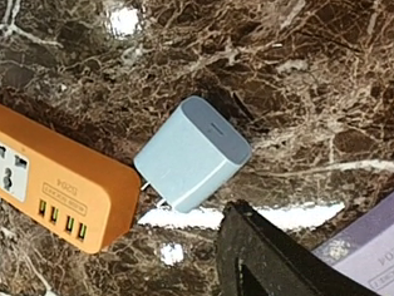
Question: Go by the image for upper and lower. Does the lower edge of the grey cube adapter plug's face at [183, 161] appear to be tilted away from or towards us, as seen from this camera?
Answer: Away

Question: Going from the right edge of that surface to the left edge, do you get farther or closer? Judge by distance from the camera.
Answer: Farther

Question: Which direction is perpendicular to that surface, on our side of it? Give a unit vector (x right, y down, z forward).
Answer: (-0.41, 0.30, -0.86)

